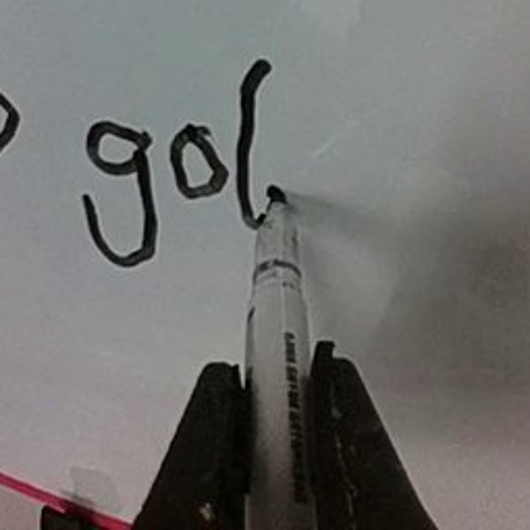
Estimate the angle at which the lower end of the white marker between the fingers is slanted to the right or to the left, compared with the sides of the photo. Right by 1°.
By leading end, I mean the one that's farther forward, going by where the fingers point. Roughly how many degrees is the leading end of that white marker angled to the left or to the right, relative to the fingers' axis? 0°.
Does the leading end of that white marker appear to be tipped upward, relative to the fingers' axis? No.
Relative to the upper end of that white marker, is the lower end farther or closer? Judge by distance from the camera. Closer.
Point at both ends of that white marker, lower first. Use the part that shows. <281, 529> and <273, 188>
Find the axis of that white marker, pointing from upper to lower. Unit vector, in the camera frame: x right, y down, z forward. x=0.00, y=0.52, z=-0.86
